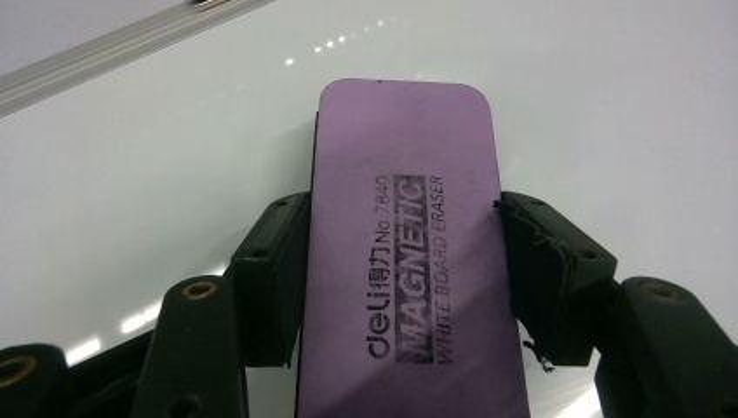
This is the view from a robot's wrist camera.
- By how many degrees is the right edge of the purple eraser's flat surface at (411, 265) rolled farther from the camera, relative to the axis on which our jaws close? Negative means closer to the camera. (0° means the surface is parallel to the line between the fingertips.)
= 3
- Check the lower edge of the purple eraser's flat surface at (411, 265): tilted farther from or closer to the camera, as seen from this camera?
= Closer
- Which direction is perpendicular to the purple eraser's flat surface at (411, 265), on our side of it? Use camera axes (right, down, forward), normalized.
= [0.06, -0.37, -0.93]
